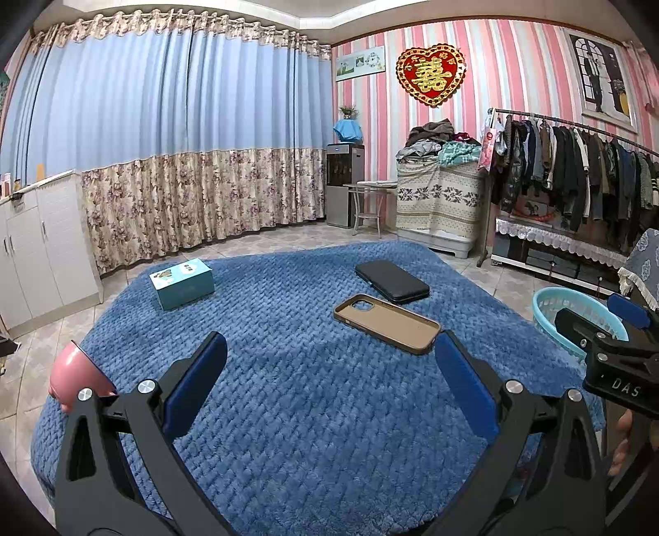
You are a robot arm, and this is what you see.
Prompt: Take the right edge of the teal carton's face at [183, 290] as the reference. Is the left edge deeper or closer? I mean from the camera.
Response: closer

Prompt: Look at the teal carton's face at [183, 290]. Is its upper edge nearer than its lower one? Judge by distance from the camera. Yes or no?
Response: yes

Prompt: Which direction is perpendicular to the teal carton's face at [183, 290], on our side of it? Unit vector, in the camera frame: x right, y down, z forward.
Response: (0.75, 0.24, -0.62)

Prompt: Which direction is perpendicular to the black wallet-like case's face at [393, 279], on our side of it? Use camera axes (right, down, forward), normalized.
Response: (-0.02, -0.92, -0.40)

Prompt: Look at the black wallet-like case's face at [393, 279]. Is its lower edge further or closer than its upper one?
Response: closer

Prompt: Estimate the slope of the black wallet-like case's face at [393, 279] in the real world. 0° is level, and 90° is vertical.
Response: 1 deg

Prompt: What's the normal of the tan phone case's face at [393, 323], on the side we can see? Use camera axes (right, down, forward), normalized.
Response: (0.01, -0.93, -0.38)

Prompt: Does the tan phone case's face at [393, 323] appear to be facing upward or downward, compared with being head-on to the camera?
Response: up

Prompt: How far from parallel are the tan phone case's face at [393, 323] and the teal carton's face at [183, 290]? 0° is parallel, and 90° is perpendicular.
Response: 89 deg

